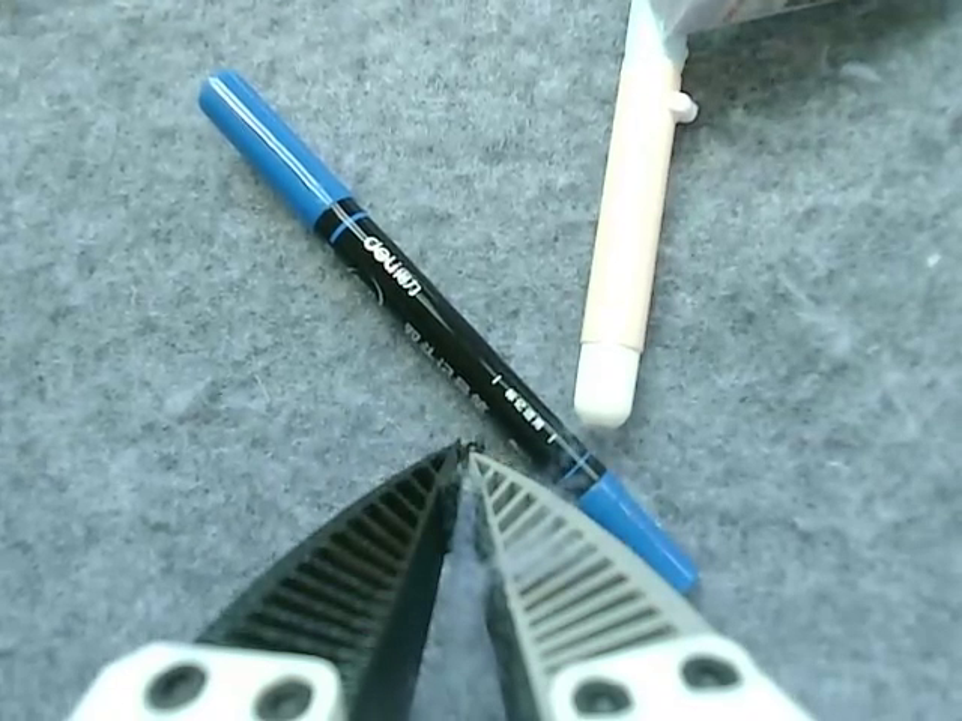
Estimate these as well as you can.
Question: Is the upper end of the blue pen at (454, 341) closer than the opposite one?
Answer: no

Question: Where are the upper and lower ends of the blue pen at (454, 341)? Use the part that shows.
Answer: (207, 79) and (689, 590)

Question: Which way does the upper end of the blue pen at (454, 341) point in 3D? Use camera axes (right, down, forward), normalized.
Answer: [-0.68, -0.72, 0.11]

